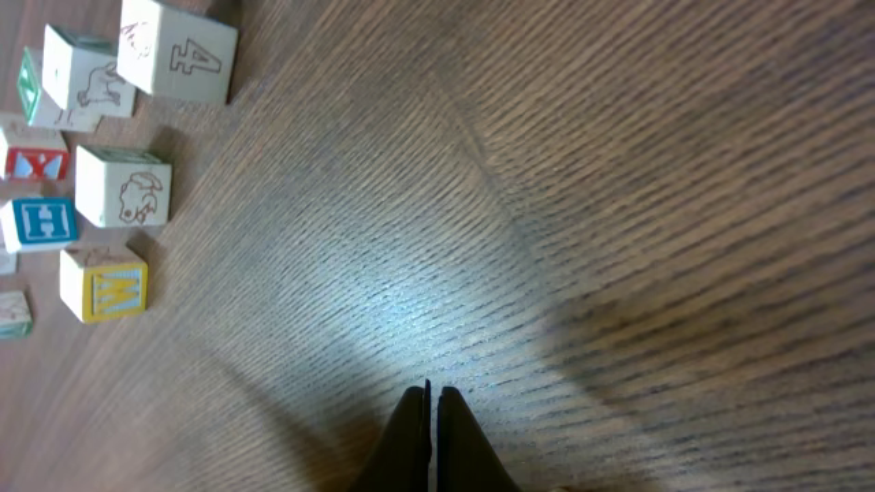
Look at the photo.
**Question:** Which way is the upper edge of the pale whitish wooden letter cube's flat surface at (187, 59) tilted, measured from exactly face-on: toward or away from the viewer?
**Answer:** toward

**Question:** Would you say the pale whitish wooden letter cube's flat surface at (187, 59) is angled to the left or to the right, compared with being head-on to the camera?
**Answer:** right

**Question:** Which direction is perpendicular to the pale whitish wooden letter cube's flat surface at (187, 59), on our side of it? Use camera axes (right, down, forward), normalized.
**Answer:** [0.72, 0.44, -0.53]

